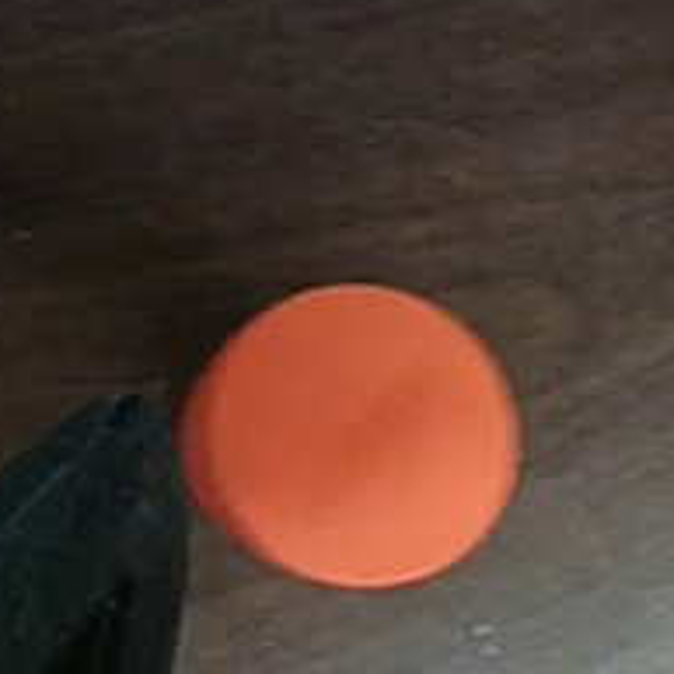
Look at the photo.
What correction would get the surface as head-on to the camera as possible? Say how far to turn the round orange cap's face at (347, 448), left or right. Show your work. Normal (right, down, forward): x=0.16, y=-0.12, z=-0.98
Result: turn it left by 10°
